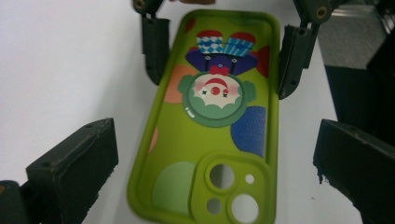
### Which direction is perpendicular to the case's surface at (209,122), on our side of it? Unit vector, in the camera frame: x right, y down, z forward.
[-0.09, -0.43, -0.90]

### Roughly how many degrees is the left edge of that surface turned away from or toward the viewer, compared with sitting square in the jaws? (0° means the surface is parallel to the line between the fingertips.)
5 deg away.

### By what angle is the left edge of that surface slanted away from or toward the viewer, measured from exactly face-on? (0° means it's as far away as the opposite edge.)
2 deg away.

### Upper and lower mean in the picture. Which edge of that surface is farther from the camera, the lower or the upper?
Upper.

